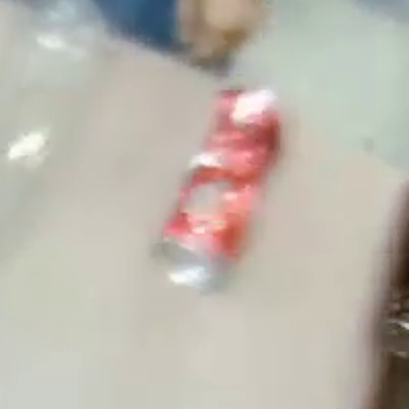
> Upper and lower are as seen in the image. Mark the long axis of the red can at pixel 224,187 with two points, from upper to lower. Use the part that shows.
260,86 and 183,287
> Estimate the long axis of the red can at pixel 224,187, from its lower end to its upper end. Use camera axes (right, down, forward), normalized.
(0.36, -0.81, 0.46)
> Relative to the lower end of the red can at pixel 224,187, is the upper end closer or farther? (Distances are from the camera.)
farther
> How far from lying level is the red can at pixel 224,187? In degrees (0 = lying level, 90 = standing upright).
1 degree
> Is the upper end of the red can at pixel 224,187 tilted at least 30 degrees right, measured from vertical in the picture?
no
